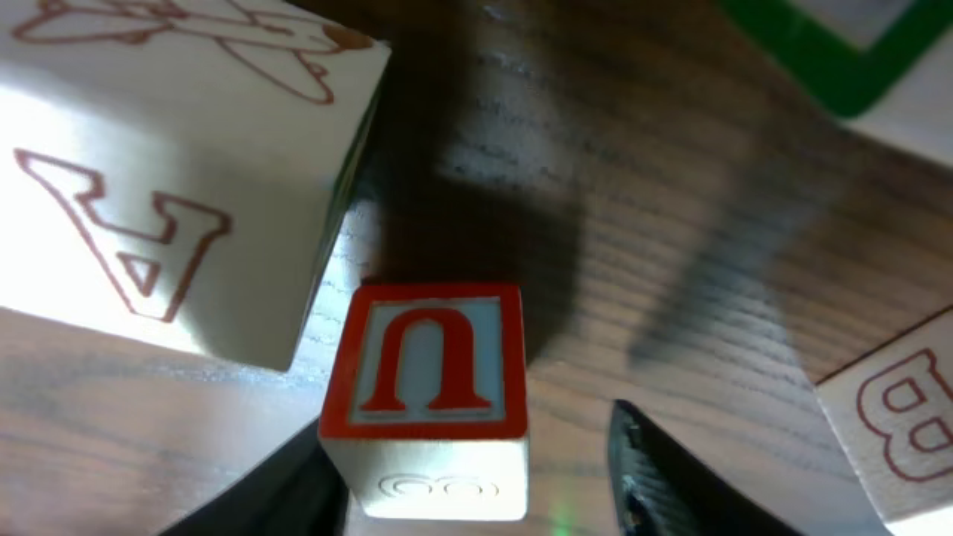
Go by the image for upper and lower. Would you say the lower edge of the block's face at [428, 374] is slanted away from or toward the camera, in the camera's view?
Toward the camera
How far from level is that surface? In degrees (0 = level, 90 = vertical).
85 deg
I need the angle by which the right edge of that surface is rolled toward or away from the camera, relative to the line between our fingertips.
Toward the camera by 3 deg
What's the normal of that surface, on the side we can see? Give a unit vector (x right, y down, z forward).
x=-0.04, y=-0.66, z=-0.75
